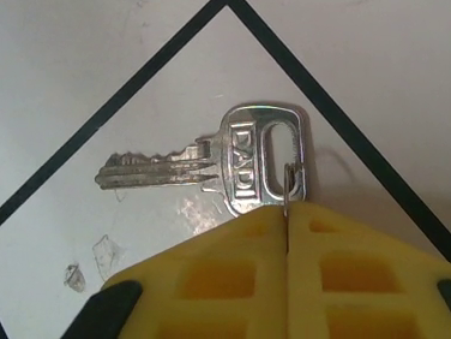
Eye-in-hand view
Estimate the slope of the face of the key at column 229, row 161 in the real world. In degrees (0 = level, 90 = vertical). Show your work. Normal (right, down, forward): (-0.39, 0.08, -0.92)
Up: (-0.39, 0.08, -0.92)
Result: 0 degrees
